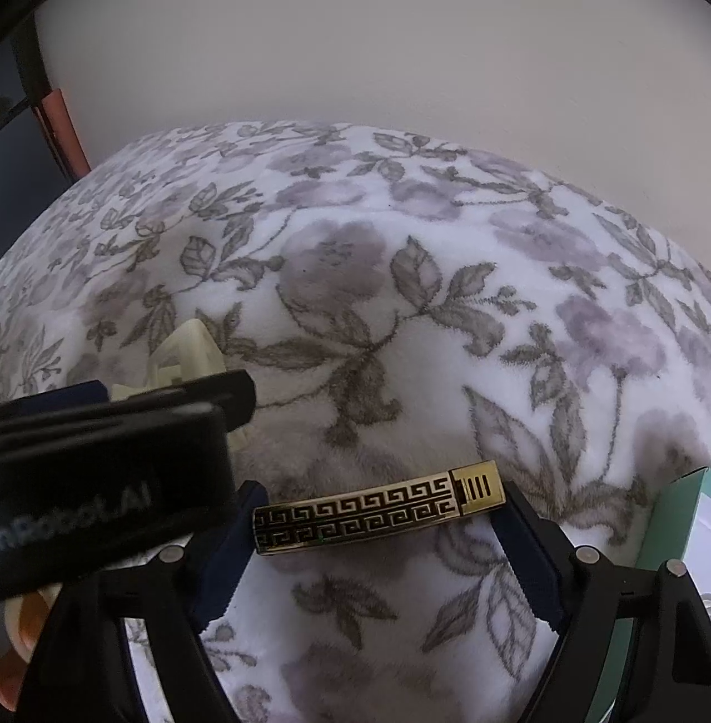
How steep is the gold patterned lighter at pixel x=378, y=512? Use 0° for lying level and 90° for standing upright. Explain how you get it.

Ends: left x=253, y=534; right x=501, y=478
Axis, right to left (right, down, forward): (-0.98, 0.19, -0.06)
Up: (-0.11, -0.53, -0.84)
Result: 3 deg

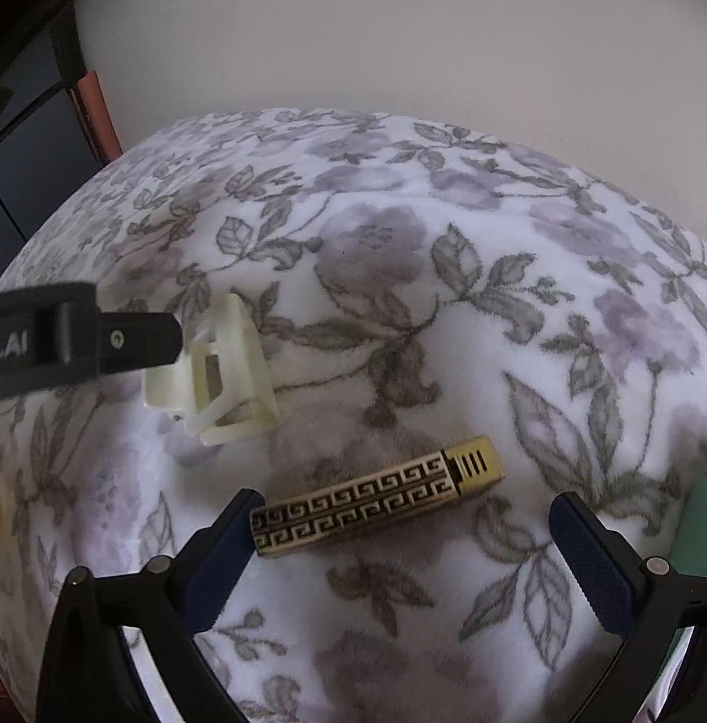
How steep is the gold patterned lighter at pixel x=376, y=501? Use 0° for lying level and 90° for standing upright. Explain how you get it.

Ends: right x=498, y=455; left x=252, y=537
Axis, left to right (right, down, forward): (0.95, -0.30, 0.02)
Up: (-0.16, -0.51, -0.84)
Result: 0 deg

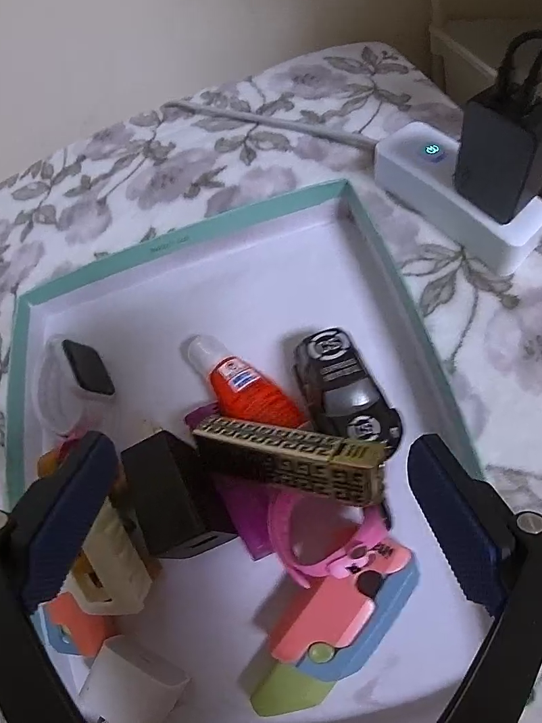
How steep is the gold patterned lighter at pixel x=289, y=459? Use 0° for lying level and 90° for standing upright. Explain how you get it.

Ends: left x=191, y=435; right x=389, y=479
Axis, right to left (right, down, forward): (-0.85, -0.08, 0.53)
Up: (-0.19, -0.39, -0.90)
Result: 16 deg

